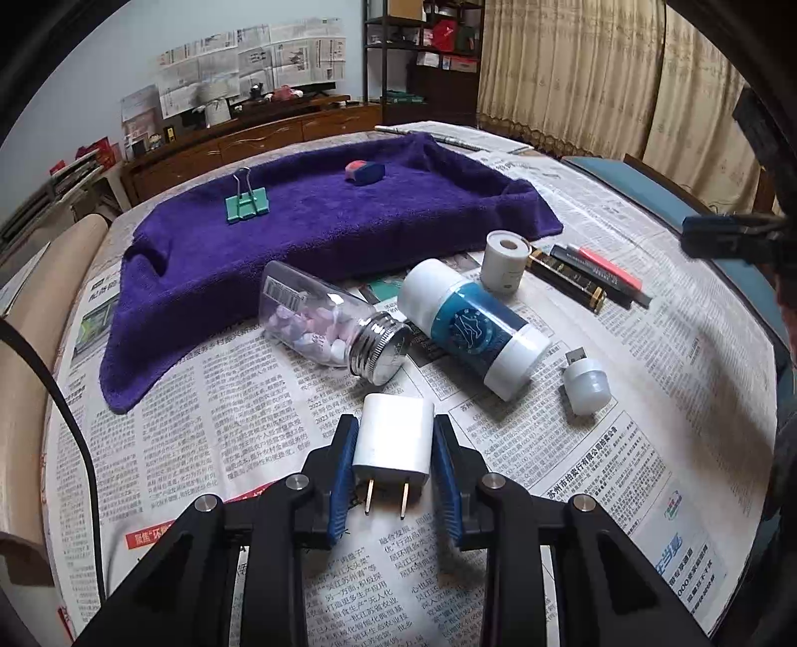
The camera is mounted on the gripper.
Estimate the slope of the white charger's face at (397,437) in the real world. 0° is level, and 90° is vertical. 6 degrees
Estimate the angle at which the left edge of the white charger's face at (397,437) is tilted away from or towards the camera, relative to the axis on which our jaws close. 4 degrees towards the camera
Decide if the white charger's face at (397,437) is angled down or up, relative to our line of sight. Up
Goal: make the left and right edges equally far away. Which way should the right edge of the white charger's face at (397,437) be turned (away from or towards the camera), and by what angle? Turn it 6 degrees towards the camera
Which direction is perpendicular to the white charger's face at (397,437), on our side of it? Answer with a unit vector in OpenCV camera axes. [0.10, -0.63, -0.77]
